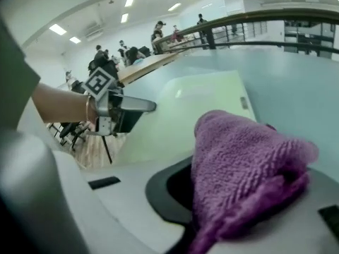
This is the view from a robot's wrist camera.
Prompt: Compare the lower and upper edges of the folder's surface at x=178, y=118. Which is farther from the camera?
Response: upper

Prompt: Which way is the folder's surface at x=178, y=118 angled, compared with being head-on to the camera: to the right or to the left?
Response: left

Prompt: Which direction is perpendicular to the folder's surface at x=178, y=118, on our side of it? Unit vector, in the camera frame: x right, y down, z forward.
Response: x=-0.47, y=-0.61, z=-0.64

